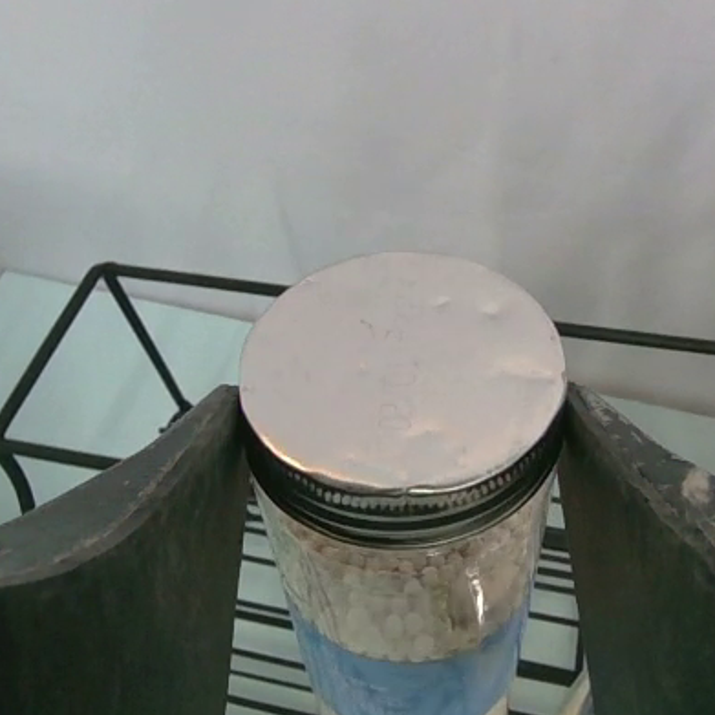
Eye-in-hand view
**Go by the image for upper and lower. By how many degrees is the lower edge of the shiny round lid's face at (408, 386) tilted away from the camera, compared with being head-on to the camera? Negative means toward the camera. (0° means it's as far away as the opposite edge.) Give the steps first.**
Normal (right, down, forward): (-0.09, -0.60, -0.80)
Result: -35

